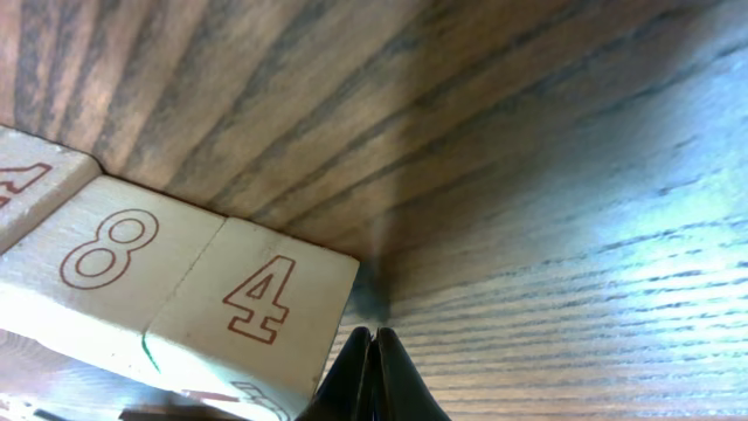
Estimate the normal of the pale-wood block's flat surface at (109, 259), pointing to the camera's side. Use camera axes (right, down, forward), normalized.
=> [0.17, -0.55, -0.82]
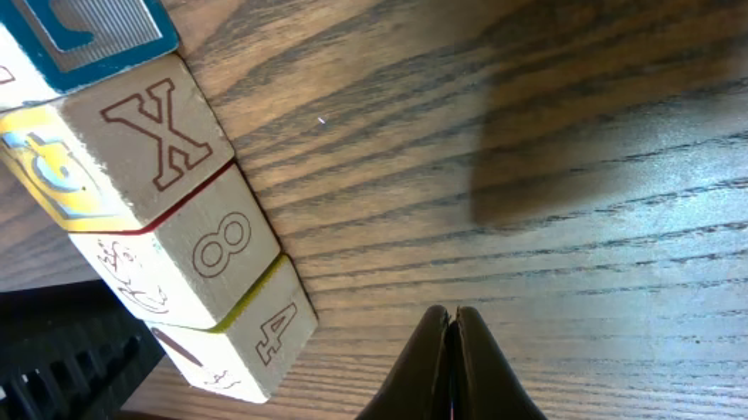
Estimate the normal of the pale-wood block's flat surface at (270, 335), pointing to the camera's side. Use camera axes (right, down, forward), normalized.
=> [0.86, 0.04, -0.51]
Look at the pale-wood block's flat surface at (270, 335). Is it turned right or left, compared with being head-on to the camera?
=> right
